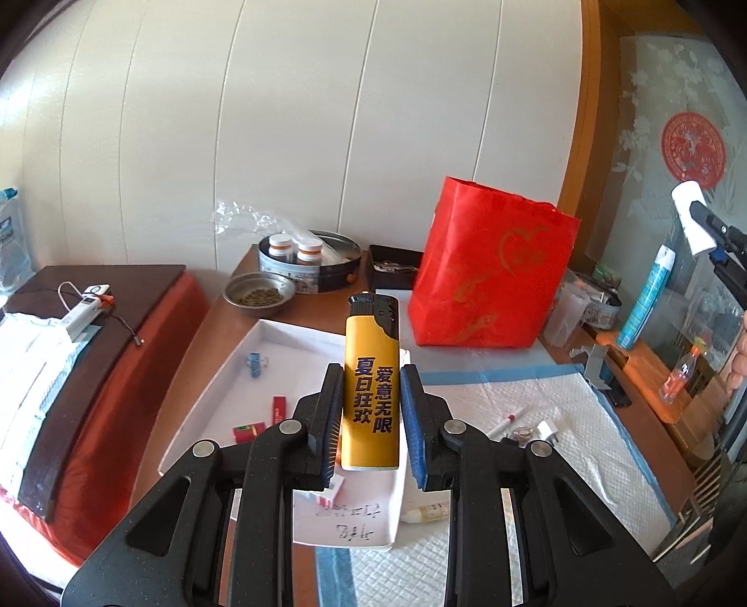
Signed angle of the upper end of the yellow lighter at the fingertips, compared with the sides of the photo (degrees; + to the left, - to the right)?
0
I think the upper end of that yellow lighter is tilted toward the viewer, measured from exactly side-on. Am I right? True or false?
False.
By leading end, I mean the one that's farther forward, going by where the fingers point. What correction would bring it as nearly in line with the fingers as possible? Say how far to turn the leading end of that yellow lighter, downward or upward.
Turn it 48° down.
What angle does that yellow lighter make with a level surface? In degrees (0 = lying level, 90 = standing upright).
32°.
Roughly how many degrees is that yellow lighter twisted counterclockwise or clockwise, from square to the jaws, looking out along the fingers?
0°.
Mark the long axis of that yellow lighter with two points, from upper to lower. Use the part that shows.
(371, 292) and (372, 470)
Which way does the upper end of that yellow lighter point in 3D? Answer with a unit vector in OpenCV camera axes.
x=-0.01, y=-0.89, z=0.45
